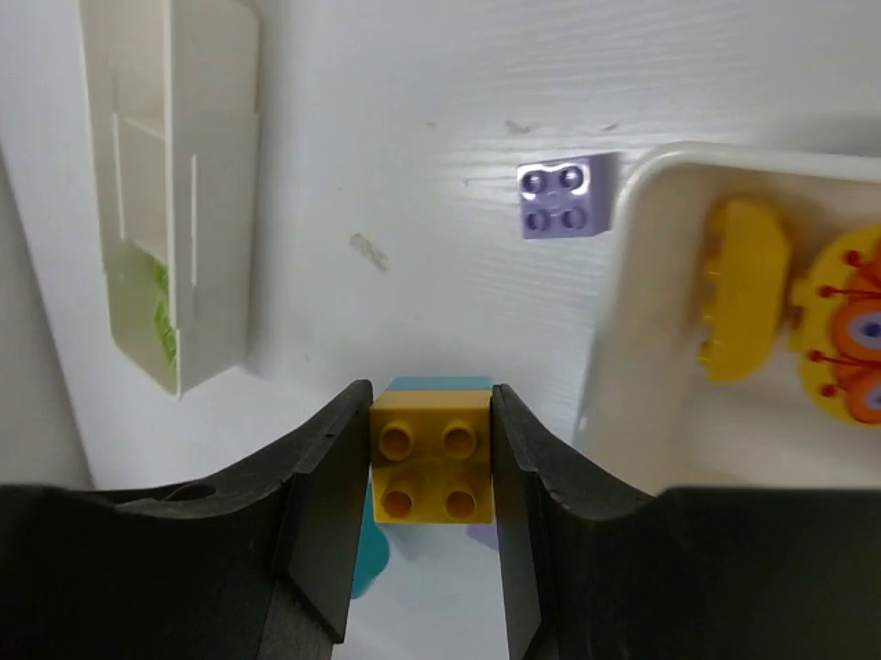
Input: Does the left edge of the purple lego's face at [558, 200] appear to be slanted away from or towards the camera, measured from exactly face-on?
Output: away
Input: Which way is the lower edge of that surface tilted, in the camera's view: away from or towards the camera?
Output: away
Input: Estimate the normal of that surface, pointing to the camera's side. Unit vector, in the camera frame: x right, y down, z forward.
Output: x=-0.55, y=0.33, z=-0.77
